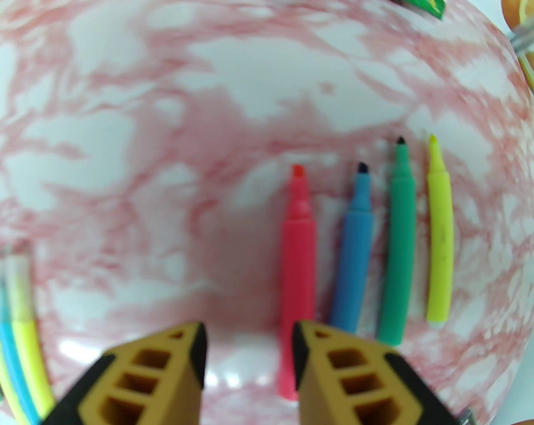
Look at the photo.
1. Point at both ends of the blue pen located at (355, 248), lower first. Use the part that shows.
(341, 332) and (362, 162)
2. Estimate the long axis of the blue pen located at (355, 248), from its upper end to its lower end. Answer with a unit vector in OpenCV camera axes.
(-0.14, 0.98, -0.13)
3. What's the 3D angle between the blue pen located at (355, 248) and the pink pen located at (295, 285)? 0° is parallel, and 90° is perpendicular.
6 degrees
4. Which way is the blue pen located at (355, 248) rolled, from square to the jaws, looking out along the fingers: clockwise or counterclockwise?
CW
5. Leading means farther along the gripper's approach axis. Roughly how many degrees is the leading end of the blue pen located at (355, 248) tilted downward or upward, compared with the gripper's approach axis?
53 degrees up
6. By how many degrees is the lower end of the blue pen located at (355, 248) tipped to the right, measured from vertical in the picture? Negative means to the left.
-7
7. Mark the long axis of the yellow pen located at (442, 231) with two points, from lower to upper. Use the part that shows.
(436, 326) and (432, 134)
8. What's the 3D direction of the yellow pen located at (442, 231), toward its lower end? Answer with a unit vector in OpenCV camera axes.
(0.02, 1.00, -0.08)
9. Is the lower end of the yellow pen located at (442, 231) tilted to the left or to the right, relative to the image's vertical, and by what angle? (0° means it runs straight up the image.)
1 degree right
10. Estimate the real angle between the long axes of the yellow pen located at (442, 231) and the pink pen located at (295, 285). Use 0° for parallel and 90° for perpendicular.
4 degrees
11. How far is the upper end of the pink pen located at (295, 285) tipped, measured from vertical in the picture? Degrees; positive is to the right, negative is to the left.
5
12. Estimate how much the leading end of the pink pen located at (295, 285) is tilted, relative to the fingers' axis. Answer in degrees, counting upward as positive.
56
